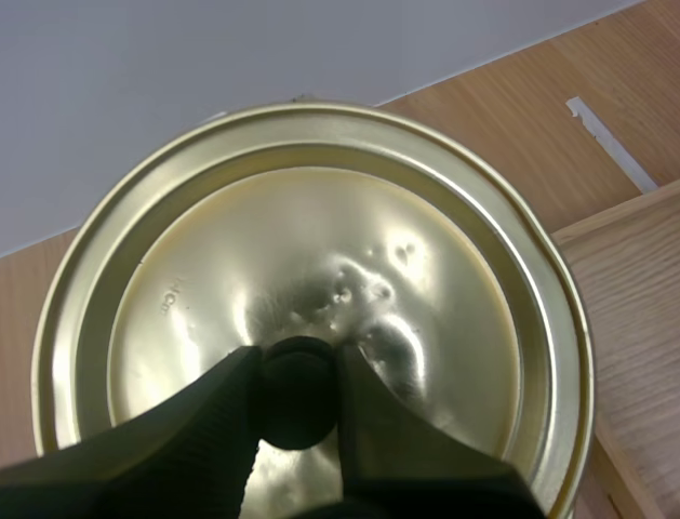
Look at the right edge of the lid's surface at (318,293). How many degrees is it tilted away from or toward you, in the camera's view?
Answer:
6 degrees toward
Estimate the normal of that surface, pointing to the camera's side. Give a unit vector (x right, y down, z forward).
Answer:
[-0.06, -0.05, -1.00]
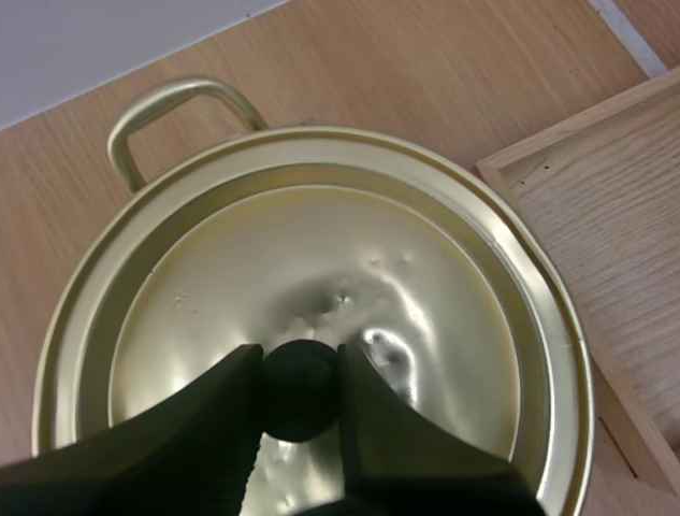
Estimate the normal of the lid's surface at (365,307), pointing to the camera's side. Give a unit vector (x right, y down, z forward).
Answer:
[-0.07, -0.17, -0.98]
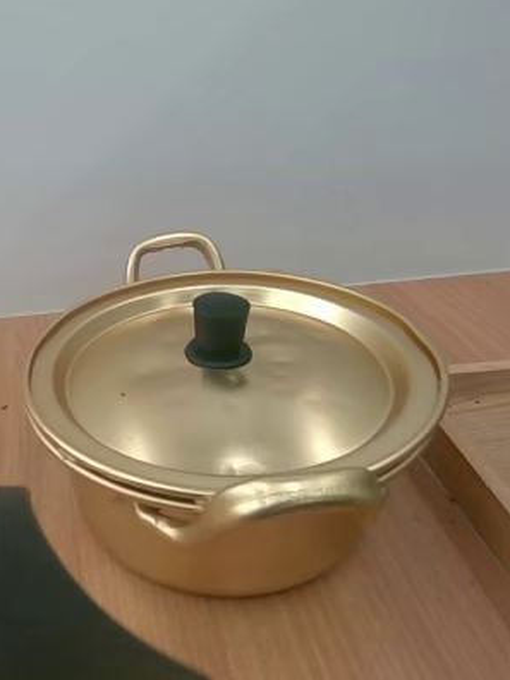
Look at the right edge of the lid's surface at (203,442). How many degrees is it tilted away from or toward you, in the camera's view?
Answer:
1 degree away
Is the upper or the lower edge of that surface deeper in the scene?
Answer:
upper
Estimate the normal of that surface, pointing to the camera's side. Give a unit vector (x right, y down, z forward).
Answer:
[0.04, -0.87, -0.49]
